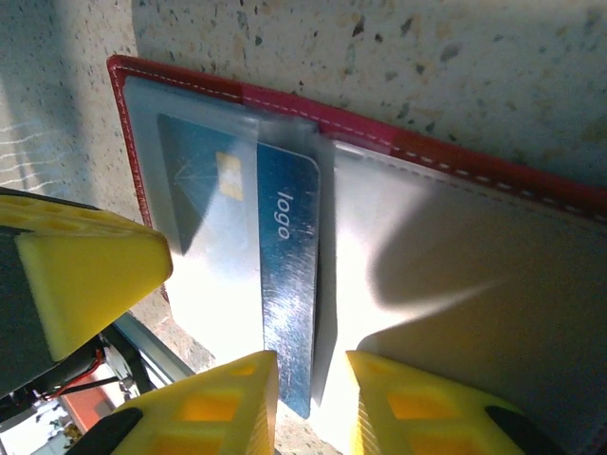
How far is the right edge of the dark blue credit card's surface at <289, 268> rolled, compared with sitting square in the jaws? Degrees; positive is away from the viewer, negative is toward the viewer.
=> -39
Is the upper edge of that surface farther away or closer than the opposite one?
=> closer
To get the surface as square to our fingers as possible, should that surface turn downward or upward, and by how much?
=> turn it up by 3 degrees
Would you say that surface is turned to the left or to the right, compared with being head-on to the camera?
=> left
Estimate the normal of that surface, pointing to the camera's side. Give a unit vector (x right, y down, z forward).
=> x=-0.63, y=0.38, z=-0.67
